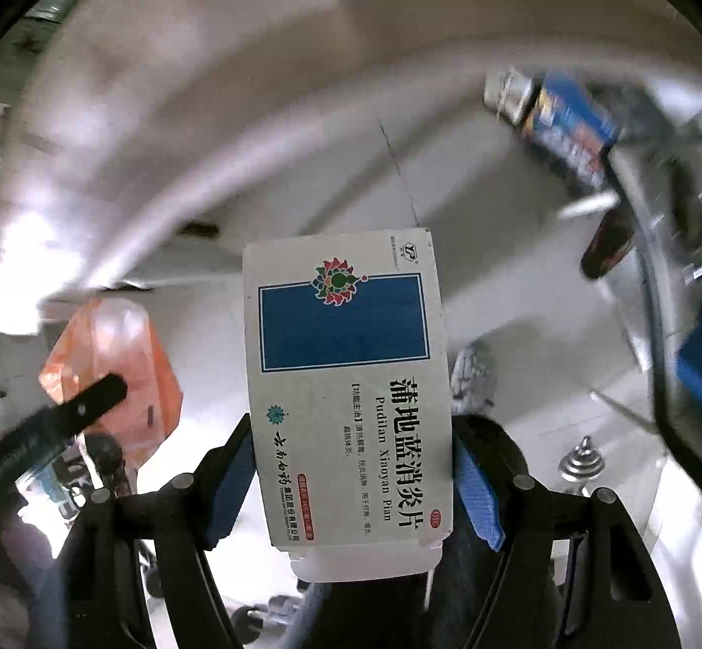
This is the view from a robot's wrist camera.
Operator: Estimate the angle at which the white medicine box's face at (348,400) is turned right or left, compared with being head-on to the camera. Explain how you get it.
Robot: Normal (right, down, forward): (0.03, -0.17, -0.99)
Result: right by 1°
